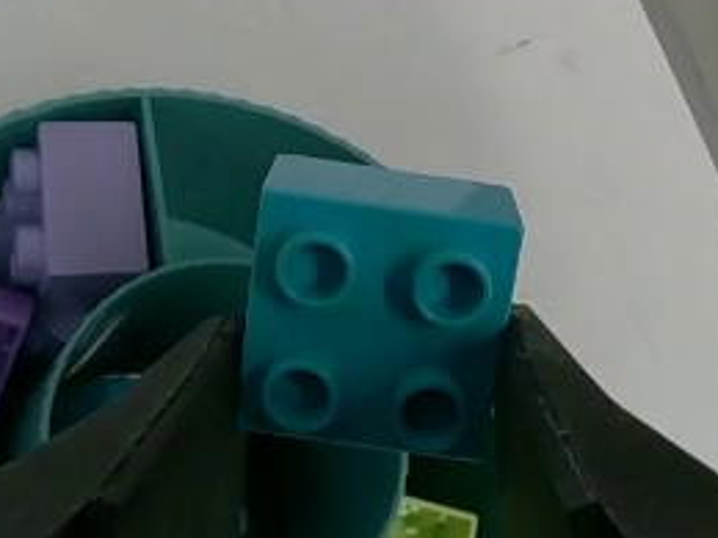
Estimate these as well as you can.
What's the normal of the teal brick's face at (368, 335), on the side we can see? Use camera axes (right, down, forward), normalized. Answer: [-0.05, 0.29, -0.96]
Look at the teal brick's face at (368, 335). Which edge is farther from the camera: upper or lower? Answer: The lower edge.
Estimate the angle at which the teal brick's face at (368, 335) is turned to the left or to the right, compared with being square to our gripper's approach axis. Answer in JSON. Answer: {"direction": "none", "degrees": 0}
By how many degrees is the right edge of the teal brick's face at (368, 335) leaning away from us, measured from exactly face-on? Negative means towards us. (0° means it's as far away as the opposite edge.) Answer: -3
